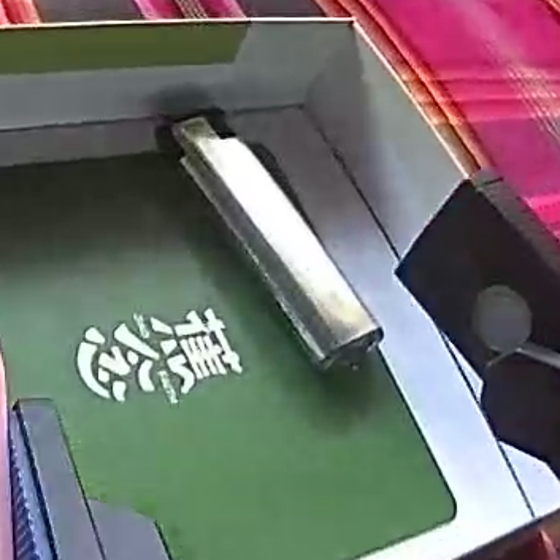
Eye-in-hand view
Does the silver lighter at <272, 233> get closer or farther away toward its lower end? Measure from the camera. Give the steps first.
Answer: Ends: lower <358, 360>; upper <181, 109>
Axis, upper to lower (right, down, forward): [0.55, 0.78, -0.30]
Result: closer
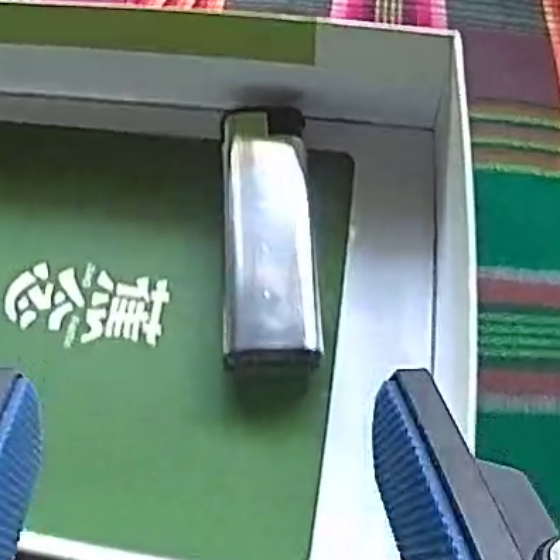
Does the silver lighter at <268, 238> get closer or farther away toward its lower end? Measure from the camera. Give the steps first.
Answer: Ends: lower <272, 368>; upper <263, 108>
Axis, upper to lower (right, down, forward): [0.03, 0.82, -0.58]
Result: closer
